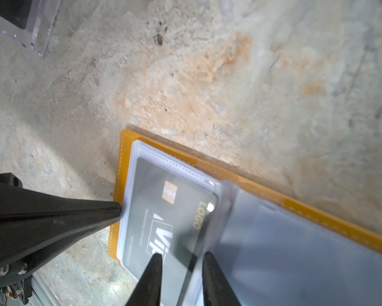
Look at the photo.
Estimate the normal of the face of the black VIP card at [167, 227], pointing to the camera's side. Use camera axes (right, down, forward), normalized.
x=-0.48, y=0.08, z=-0.87
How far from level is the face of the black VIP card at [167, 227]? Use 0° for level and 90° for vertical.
3°
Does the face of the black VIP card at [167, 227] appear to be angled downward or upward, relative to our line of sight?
down
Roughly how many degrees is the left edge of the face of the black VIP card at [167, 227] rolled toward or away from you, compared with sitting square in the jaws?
away by 33°
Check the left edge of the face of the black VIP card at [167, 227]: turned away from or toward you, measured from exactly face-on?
away
